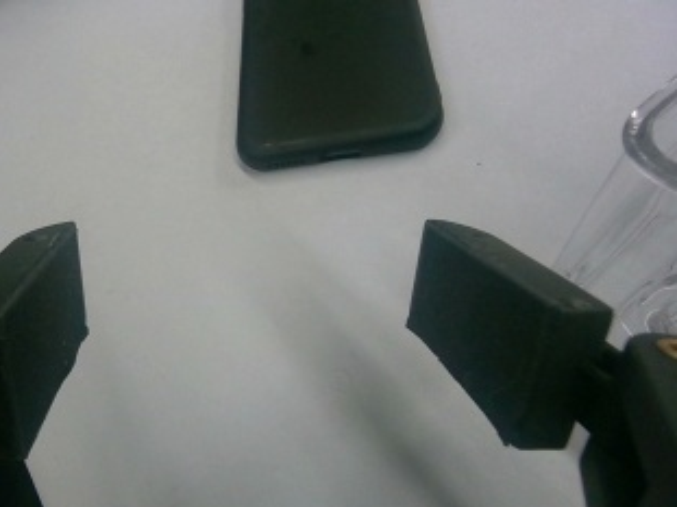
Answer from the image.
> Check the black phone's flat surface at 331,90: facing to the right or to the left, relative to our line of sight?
Left
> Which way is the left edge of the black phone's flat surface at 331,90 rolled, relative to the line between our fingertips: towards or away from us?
Away
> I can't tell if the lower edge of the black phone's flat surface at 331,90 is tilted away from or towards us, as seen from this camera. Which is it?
Towards
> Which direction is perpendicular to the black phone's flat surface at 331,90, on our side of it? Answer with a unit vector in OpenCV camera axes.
(-0.09, -0.46, -0.88)
